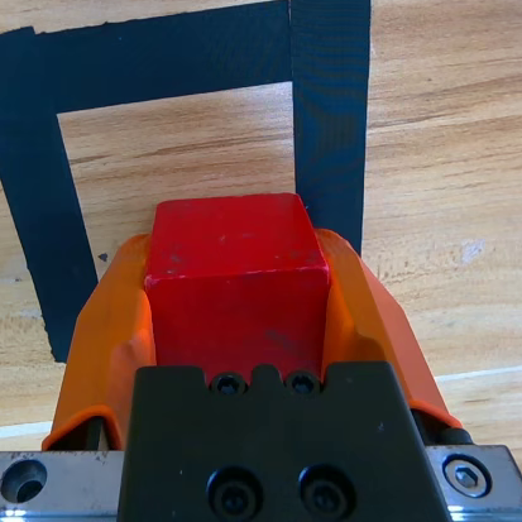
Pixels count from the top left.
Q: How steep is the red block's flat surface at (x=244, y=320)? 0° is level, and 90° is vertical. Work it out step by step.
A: Normal (right, down, forward): x=0.14, y=0.54, z=-0.83
Up: x=0.15, y=0.51, z=-0.85
Result: 2°
